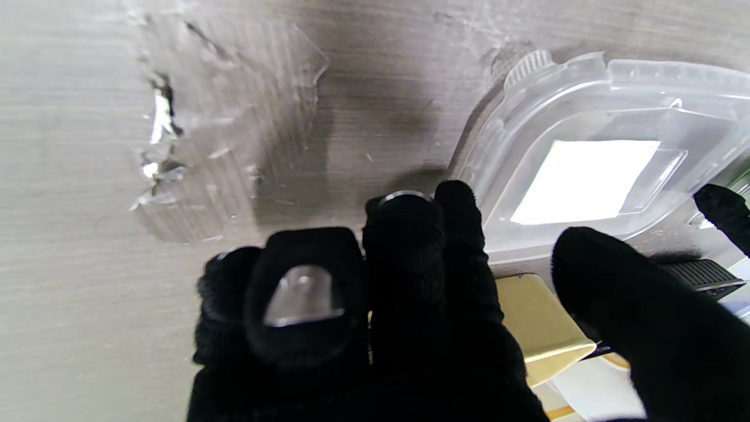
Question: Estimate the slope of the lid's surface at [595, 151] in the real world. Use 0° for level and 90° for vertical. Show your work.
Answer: Normal (right, down, forward): (0.25, 0.71, -0.66)
Up: (0.26, 0.72, -0.64)
Result: 1 deg

